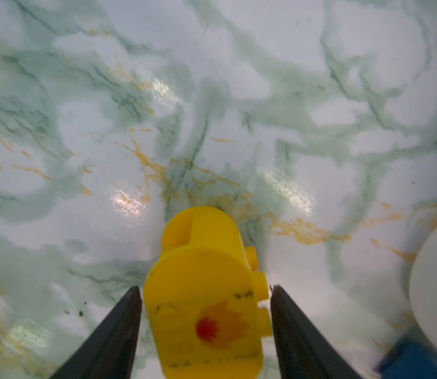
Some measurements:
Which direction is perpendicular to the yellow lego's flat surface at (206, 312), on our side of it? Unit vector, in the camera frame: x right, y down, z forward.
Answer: x=0.08, y=0.28, z=-0.96
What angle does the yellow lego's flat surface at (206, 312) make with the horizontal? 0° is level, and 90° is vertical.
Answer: 1°
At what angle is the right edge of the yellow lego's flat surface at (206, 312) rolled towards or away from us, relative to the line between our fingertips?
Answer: 0°
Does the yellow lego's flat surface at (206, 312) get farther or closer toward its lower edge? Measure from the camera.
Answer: farther
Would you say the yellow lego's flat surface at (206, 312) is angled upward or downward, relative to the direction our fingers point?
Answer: up
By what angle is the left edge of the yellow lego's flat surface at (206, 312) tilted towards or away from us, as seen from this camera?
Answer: 2° towards
